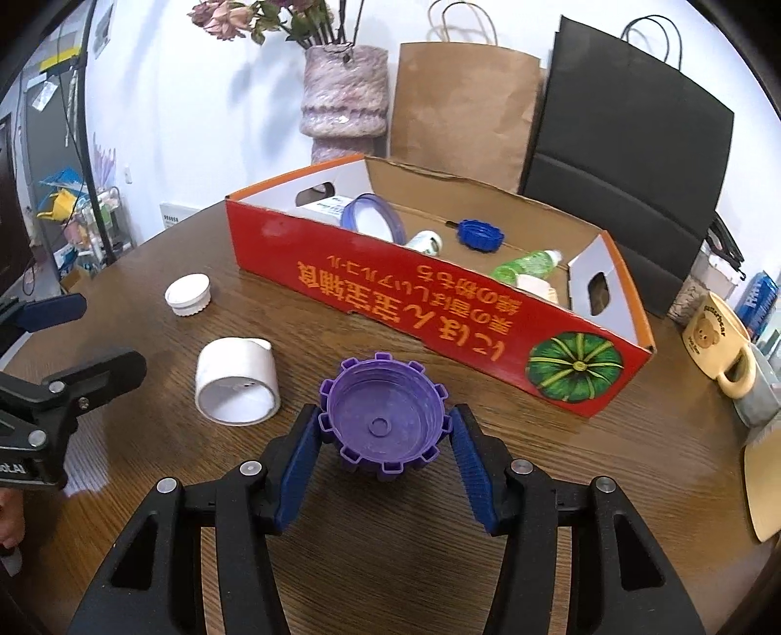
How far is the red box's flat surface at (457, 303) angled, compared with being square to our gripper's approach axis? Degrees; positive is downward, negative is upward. 29
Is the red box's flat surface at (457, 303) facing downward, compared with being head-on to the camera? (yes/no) Yes.
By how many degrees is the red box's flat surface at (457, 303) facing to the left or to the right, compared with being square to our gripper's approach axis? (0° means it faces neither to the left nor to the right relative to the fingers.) 32° to the left.
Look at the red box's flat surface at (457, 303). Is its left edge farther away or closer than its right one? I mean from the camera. Farther away.
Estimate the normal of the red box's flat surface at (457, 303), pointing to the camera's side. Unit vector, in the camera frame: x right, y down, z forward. (-0.46, 0.58, -0.67)
